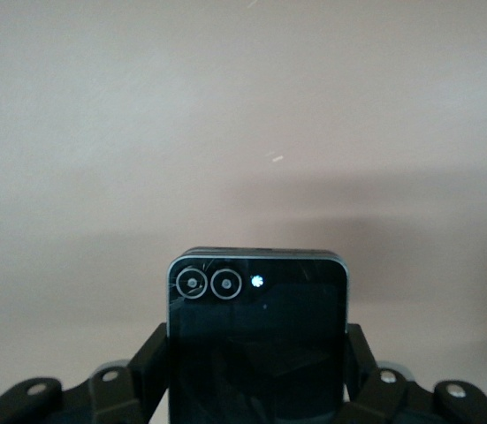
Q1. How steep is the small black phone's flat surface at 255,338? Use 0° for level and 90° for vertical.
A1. 8 degrees.

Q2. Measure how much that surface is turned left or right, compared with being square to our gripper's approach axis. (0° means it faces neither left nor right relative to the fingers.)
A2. Right by 2 degrees.

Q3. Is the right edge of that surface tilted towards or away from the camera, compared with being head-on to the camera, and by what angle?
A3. Towards by 2 degrees.

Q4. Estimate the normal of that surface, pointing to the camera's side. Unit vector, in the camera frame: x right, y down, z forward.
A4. (-0.08, 0.05, -1.00)

